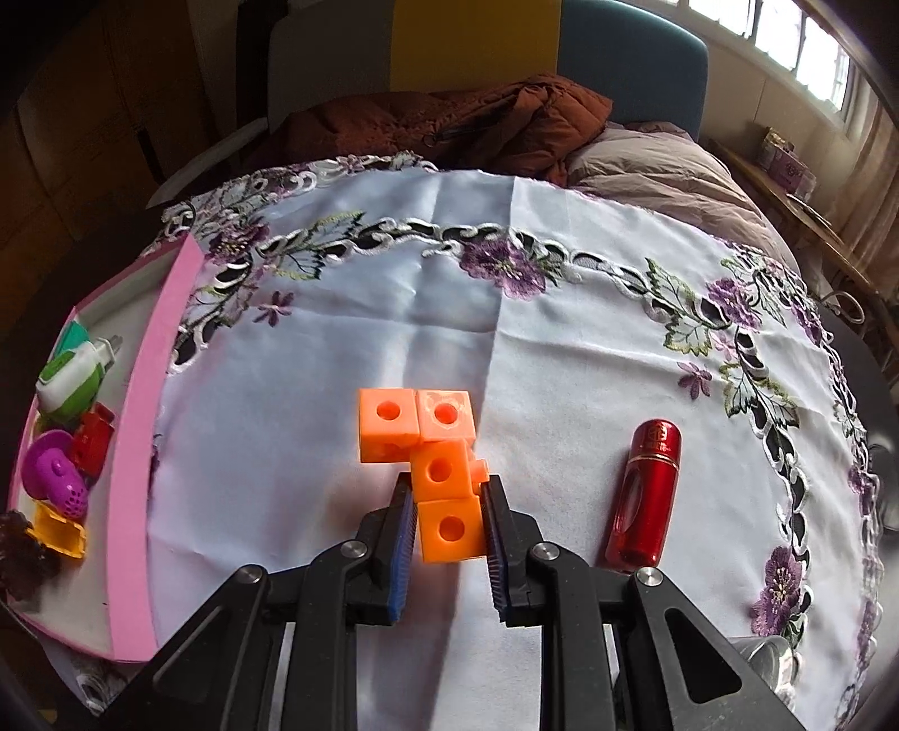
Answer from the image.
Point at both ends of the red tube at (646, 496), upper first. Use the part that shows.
(659, 419) and (626, 572)
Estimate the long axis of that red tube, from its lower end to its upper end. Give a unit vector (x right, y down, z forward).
[0.41, -0.75, 0.51]
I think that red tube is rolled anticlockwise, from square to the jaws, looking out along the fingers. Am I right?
no
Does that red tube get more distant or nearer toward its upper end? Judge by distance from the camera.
more distant
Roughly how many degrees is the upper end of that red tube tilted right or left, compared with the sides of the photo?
right by 12°
